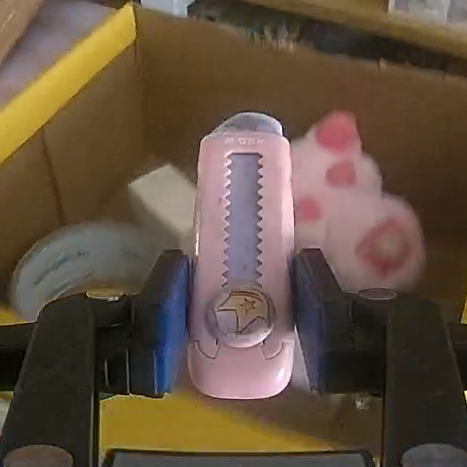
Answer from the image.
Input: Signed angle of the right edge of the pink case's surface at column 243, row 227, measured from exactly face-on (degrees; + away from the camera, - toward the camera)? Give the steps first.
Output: Normal (right, down, forward): (-0.09, -0.42, -0.90)
Result: -5
